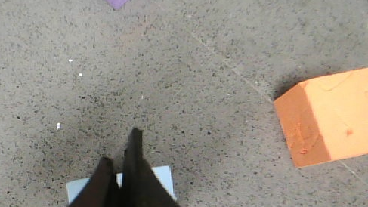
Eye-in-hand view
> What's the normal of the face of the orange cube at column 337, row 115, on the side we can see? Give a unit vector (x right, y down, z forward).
[0.13, -0.27, -0.95]
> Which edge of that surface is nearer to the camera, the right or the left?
Left.
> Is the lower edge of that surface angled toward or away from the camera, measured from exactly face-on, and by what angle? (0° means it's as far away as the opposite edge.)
16° toward.
